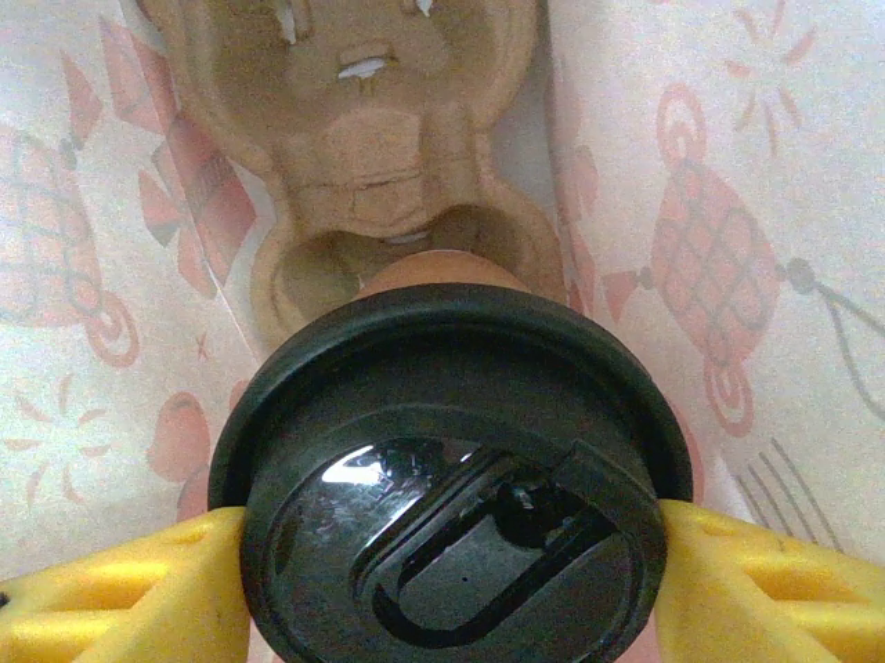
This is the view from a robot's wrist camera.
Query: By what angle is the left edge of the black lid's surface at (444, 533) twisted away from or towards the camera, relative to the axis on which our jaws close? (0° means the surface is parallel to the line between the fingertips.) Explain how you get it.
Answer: Normal (right, down, forward): (-0.02, 0.34, -0.94)
Line between the fingertips: (1.00, -0.02, -0.01)
Result: 1° away
